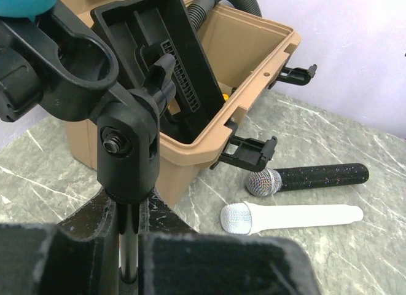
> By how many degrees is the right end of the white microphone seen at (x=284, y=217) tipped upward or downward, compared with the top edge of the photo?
Up by 3°
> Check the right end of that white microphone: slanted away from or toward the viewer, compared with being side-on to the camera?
Away
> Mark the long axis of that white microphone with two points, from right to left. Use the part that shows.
(x=363, y=213) and (x=220, y=220)
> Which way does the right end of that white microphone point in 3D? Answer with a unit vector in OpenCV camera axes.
(0.88, 0.04, 0.48)
